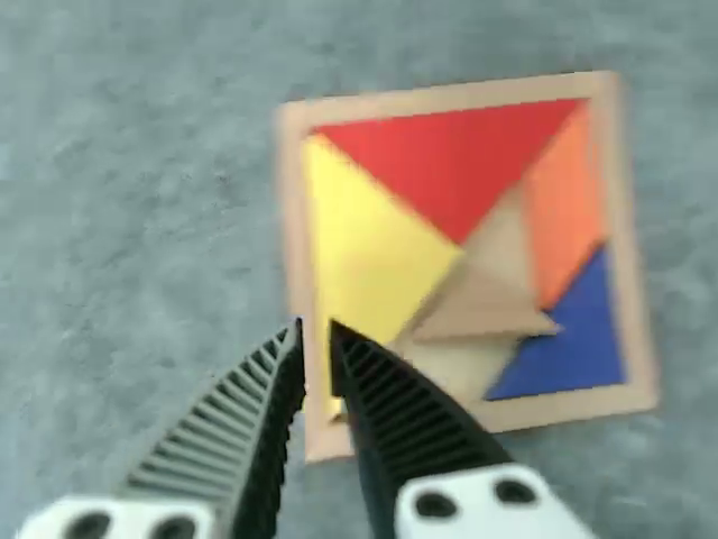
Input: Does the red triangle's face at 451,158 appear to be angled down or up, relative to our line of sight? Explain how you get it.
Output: Normal (right, down, forward): (0.03, -0.11, -0.99)
Result: Up
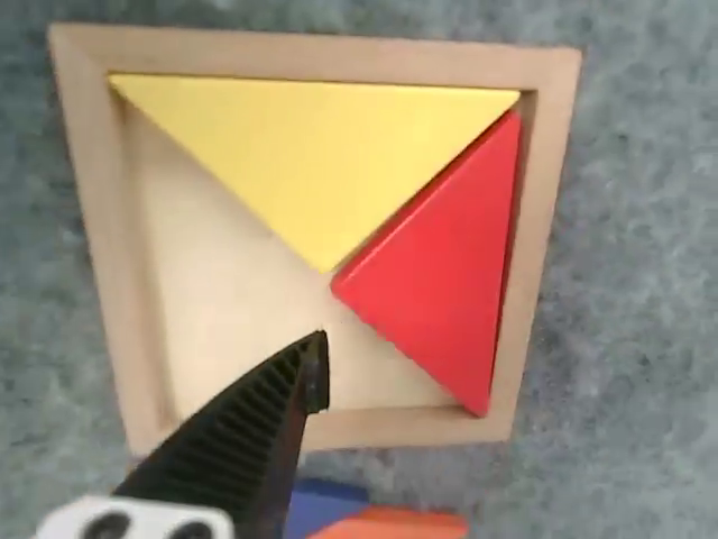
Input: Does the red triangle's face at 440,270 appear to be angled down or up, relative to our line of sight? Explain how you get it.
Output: Normal (right, down, forward): (0.14, 0.39, -0.91)
Result: Down
